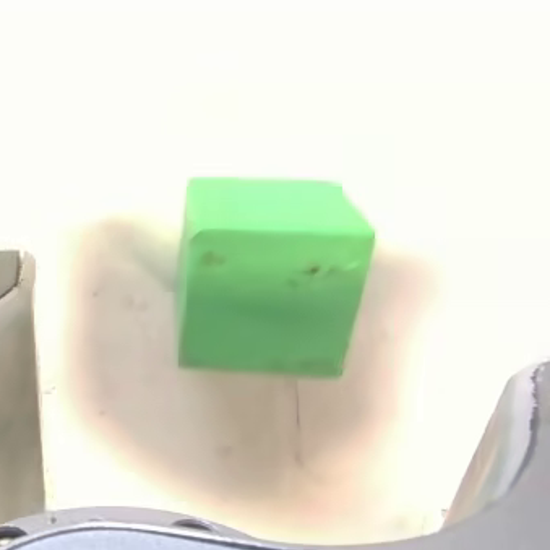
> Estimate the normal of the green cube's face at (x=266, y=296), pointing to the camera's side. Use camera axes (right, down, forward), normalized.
[0.12, 0.39, -0.91]
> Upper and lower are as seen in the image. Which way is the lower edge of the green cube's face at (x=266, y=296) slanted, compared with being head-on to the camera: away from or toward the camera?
Away from the camera
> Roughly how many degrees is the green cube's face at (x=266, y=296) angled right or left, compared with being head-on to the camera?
Right by 7 degrees
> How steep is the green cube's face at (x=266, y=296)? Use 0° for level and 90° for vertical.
4 degrees
